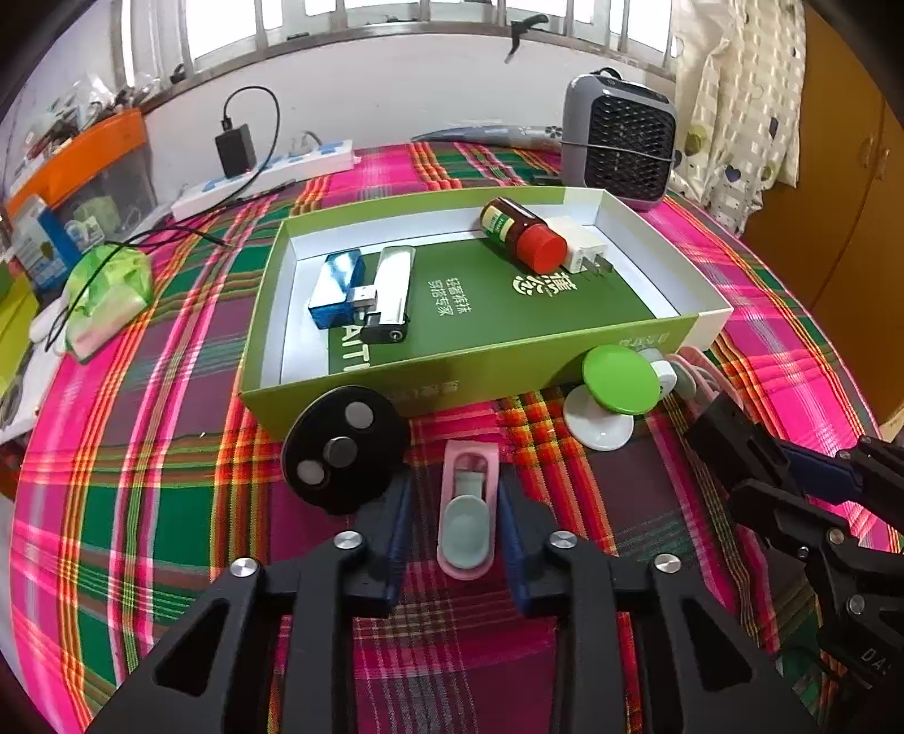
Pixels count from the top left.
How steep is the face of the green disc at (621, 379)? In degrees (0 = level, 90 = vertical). 1 degree
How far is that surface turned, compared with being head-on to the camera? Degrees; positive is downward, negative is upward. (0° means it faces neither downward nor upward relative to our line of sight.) -41
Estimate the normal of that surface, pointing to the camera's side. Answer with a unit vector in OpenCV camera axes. [0.01, -0.63, -0.78]
